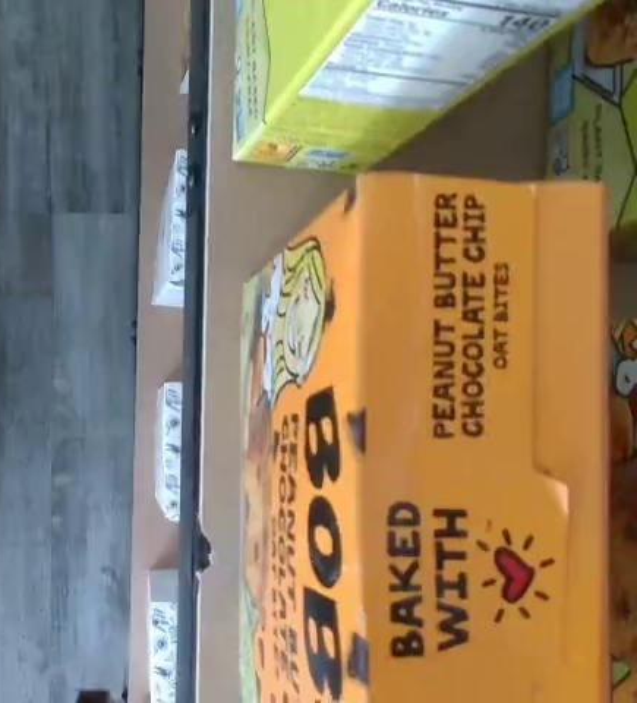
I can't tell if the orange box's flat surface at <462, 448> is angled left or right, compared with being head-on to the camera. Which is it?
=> right
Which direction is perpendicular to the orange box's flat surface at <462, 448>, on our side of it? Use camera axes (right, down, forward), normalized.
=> x=0.22, y=-0.06, z=-0.97
